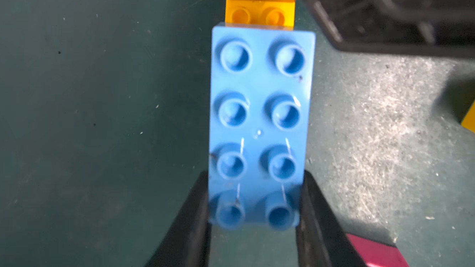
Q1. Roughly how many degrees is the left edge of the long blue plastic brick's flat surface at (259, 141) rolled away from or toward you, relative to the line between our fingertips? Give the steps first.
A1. Normal (right, down, forward): [-0.05, 0.40, -0.91]
Line between the fingertips: [1.00, 0.01, -0.07]
Result: Toward me by 1 deg.

